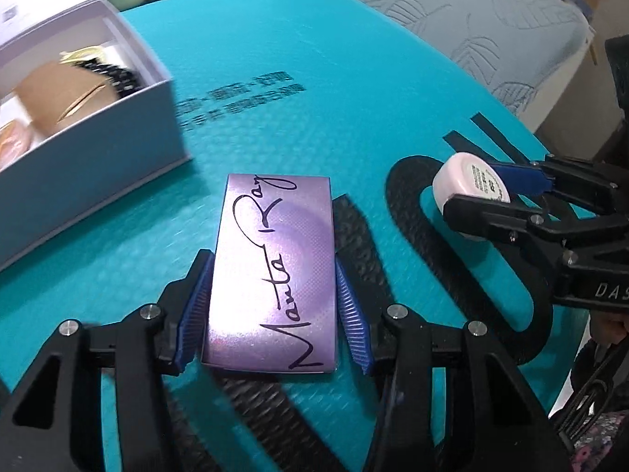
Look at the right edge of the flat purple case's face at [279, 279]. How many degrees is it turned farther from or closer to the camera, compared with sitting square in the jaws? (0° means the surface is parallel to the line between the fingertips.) farther by 1 degree
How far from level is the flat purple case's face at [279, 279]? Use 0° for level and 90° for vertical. 2 degrees
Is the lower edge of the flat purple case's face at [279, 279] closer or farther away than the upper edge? closer
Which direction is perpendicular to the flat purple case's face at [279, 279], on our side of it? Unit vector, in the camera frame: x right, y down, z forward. [0.17, -0.40, -0.90]
